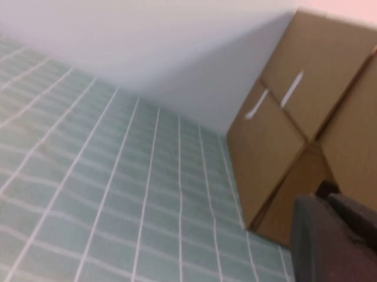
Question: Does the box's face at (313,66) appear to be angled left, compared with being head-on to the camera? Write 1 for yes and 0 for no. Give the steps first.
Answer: Normal (right, down, forward): [-0.90, -0.40, -0.16]
Result: 1

